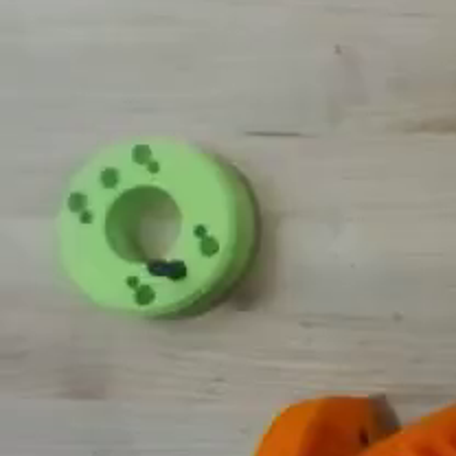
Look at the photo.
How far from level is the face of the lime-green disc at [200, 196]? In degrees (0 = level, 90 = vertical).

0 deg

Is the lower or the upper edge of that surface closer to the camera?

lower

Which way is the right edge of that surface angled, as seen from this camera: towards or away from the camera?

towards

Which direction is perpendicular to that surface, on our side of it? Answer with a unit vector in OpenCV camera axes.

[-0.53, -0.20, -0.83]

